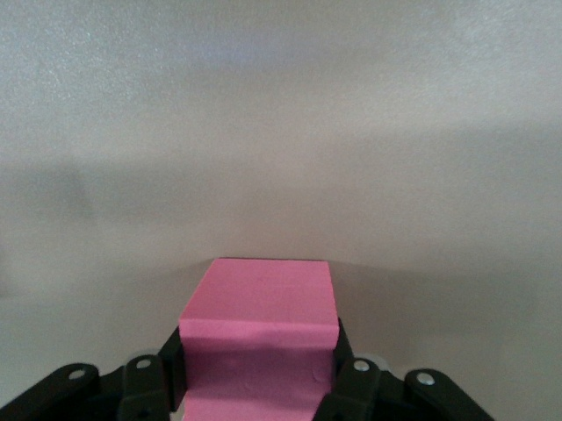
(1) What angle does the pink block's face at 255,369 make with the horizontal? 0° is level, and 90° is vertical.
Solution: 3 degrees
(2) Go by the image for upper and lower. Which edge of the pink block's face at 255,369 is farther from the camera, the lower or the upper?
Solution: lower
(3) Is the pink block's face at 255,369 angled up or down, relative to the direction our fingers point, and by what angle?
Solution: 10 degrees down
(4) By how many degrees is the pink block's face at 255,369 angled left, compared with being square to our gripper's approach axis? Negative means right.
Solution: 2
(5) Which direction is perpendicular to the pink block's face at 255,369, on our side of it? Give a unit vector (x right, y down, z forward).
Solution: [-0.04, 0.25, -0.97]
